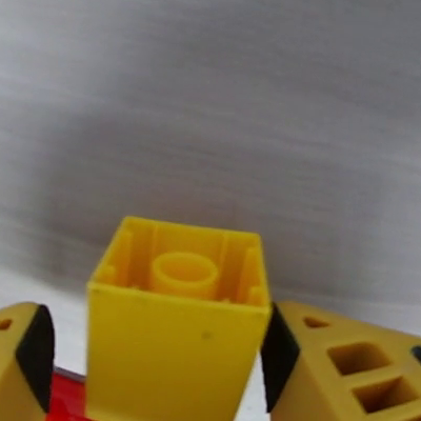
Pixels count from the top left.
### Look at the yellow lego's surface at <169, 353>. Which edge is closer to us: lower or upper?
upper

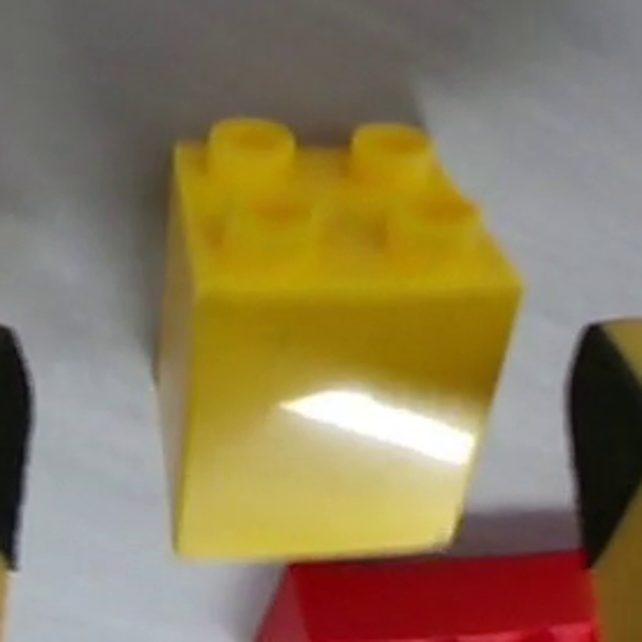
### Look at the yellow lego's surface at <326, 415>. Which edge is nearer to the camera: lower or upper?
upper

